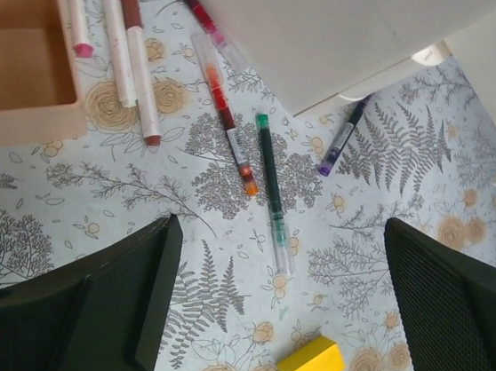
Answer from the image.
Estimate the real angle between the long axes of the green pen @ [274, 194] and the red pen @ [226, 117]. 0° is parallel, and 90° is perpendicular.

11°

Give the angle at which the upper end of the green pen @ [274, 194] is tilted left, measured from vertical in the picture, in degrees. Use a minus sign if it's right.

9

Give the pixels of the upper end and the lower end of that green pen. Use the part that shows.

[261, 113] and [286, 276]

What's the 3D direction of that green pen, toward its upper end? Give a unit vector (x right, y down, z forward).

(-0.15, -0.99, 0.02)

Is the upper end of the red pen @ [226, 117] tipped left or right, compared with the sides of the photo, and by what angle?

left by 19°

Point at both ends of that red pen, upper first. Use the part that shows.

[198, 33] and [253, 195]

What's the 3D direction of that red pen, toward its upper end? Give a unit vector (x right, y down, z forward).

(-0.33, -0.94, -0.06)

